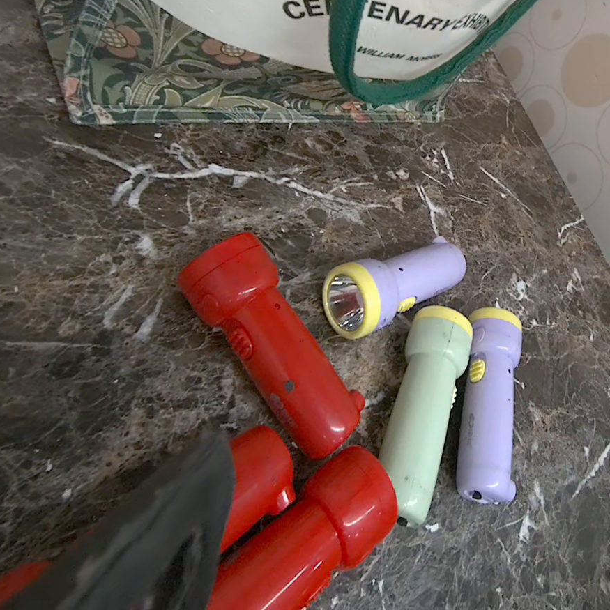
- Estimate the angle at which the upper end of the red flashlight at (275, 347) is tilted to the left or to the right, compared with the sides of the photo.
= Left by 33°
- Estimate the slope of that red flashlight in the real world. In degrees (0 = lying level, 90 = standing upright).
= 4°
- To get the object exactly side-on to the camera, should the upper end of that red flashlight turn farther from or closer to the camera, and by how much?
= Turn it farther from the camera by 1°
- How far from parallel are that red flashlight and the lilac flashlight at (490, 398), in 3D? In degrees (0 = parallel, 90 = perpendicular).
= 59°
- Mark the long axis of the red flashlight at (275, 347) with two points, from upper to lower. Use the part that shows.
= (210, 248) and (340, 446)
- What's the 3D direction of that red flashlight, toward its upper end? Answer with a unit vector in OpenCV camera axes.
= x=-0.57, y=-0.82, z=0.01
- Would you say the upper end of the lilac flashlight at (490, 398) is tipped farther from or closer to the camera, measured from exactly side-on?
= Farther
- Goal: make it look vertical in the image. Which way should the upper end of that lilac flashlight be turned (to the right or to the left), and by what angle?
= Turn it left by 5°
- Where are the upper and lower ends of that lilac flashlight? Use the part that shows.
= (497, 308) and (481, 502)
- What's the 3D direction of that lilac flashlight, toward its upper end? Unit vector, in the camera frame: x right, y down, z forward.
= x=0.31, y=-0.85, z=0.43
